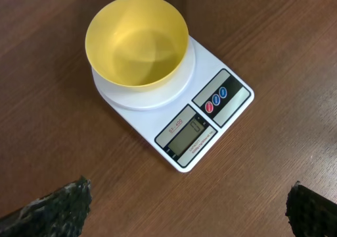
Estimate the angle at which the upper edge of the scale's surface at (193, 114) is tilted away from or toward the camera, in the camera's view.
away from the camera by 11°

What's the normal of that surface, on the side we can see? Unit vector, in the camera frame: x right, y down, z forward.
(-0.02, -0.17, -0.98)

